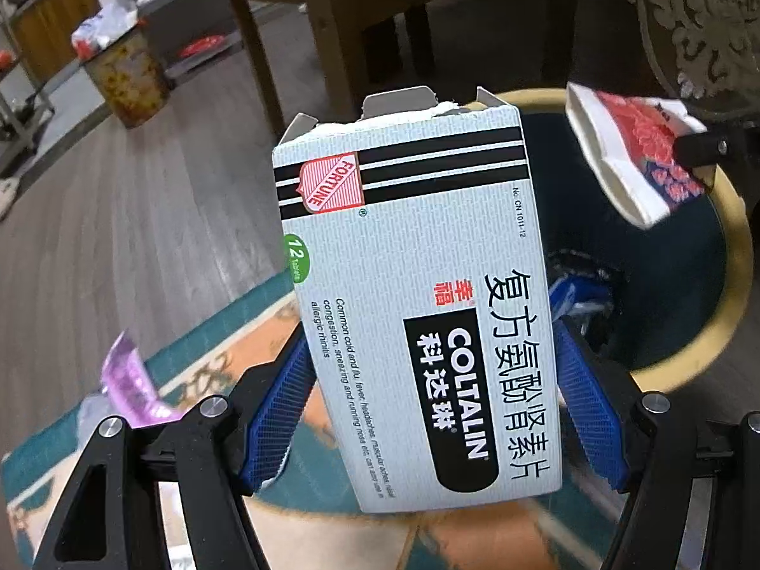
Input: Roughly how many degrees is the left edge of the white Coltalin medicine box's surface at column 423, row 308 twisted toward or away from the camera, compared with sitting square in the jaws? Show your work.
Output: Normal (right, down, forward): [-0.14, 0.18, -0.97]
Line between the fingertips: [0.99, 0.02, -0.13]
Result: 0 degrees
